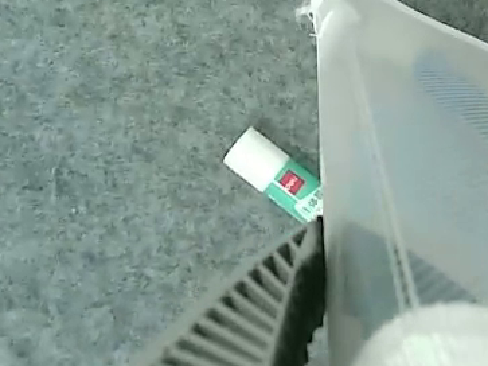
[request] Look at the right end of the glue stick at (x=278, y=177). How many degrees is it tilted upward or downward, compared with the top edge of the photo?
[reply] 36° downward
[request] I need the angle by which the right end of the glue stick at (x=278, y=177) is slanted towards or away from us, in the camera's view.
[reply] 5° towards us
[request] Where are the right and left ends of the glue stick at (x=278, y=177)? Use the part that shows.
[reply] (x=321, y=209) and (x=233, y=145)
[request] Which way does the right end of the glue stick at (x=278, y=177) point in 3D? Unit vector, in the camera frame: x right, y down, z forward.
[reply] (0.80, 0.59, -0.12)
